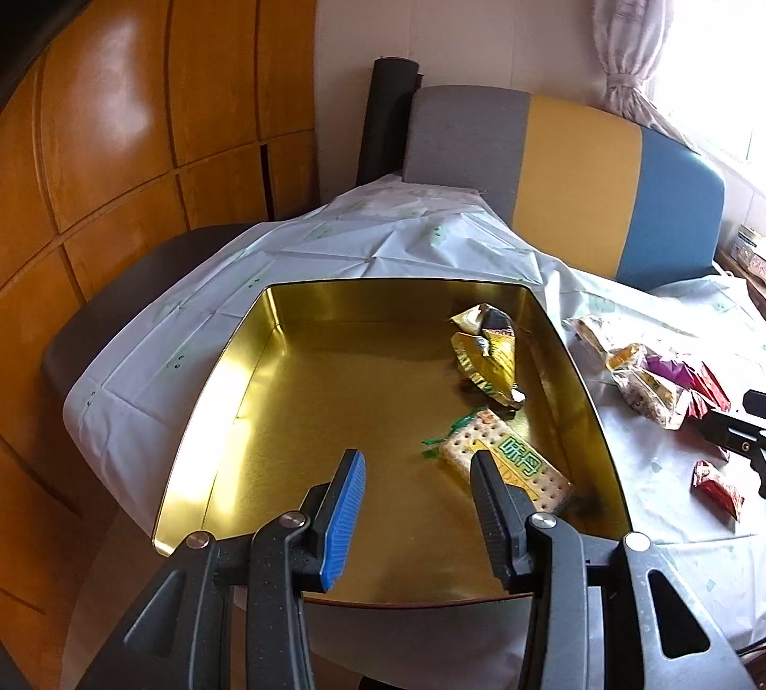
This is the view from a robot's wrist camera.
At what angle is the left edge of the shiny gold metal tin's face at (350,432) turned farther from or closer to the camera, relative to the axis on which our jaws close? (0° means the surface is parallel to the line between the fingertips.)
0°.
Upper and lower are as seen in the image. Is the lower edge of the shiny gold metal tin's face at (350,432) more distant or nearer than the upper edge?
Nearer.
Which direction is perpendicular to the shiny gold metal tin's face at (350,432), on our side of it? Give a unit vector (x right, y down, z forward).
[-0.05, -0.75, -0.66]
